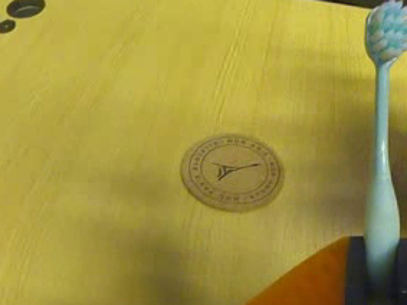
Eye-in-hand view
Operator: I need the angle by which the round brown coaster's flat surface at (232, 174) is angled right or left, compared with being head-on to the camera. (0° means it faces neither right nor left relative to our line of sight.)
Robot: Right by 3°
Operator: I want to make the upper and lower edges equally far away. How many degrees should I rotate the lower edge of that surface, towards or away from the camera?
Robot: Turn it away from the camera by 36°
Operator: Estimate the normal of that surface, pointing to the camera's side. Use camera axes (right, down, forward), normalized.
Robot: (0.00, -0.63, -0.78)
